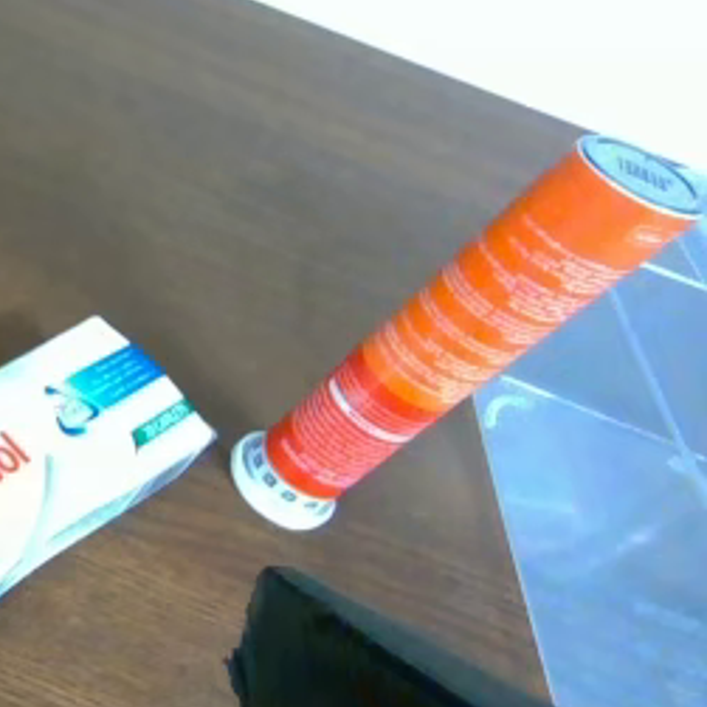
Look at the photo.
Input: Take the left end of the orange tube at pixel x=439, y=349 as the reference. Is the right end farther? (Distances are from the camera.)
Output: nope
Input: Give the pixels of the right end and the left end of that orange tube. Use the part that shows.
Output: x=659, y=157 and x=258, y=509
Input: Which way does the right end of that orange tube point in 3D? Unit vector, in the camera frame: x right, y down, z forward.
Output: [0.56, -0.62, -0.55]
